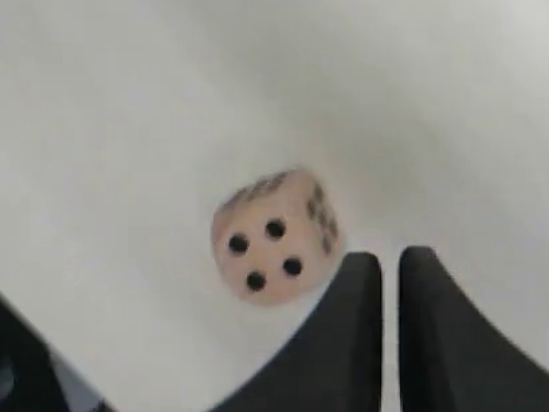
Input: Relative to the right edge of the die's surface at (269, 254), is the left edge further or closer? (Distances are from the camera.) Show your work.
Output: Normal (right, down, forward): x=-0.20, y=0.33, z=-0.92
Result: further
